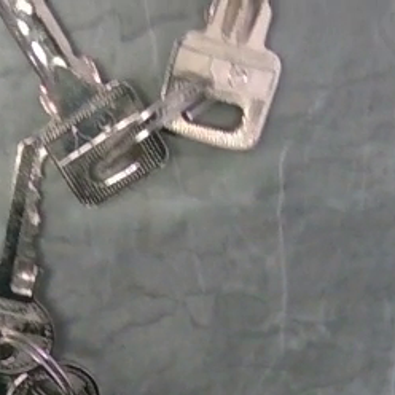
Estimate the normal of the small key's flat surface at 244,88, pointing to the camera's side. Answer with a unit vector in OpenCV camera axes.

x=0.11, y=0.16, z=-0.98

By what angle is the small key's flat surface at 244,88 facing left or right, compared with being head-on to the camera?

10° right

